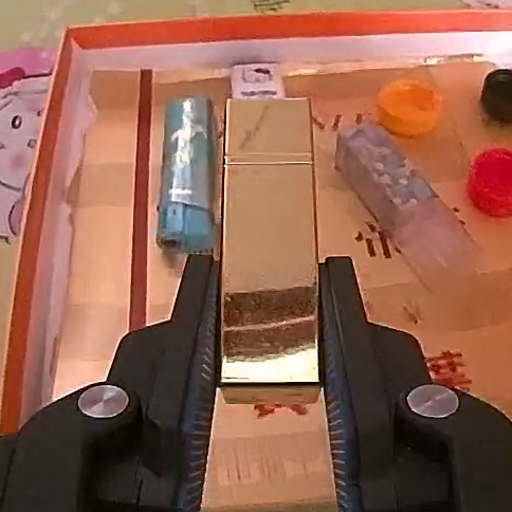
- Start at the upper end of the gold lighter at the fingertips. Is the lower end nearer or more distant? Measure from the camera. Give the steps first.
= Ends: lower <273, 400>; upper <263, 98>
Axis, upper to lower (right, down, forward): (0.02, 0.90, -0.43)
Result: nearer
